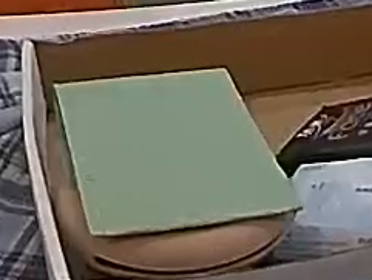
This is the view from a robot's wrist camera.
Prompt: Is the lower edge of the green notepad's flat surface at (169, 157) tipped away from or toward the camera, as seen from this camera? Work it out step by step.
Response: Normal (right, down, forward): x=0.03, y=-0.78, z=-0.63
Result: toward the camera

